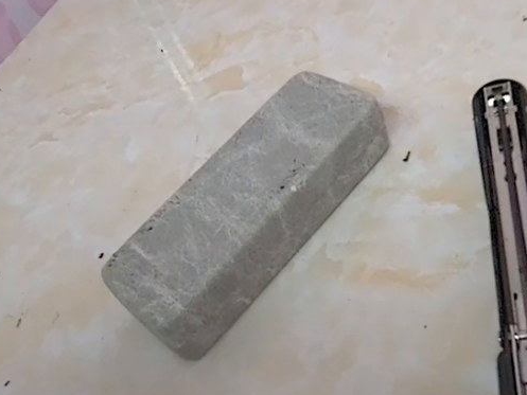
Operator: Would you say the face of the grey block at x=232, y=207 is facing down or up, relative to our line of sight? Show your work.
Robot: Normal (right, down, forward): x=-0.38, y=-0.65, z=-0.65
Result: up
